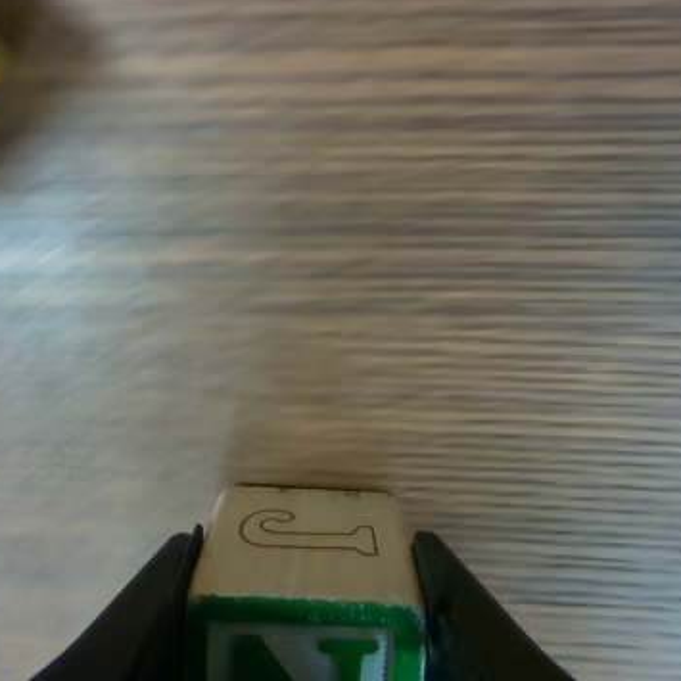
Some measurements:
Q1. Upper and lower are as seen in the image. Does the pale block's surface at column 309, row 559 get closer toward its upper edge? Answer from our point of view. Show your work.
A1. Normal (right, down, forward): [0.05, -0.98, -0.20]
Result: No.

